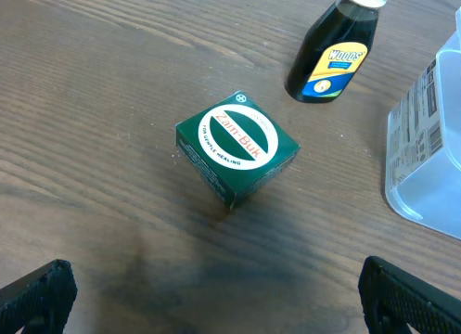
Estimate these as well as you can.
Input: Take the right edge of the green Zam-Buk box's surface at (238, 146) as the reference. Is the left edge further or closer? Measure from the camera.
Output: closer
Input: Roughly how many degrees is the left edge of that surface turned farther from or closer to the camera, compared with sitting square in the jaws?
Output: 6 degrees closer to the camera
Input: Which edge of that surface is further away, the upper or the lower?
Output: the upper edge
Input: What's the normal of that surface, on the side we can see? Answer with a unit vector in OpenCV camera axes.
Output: x=0.17, y=-0.49, z=-0.86
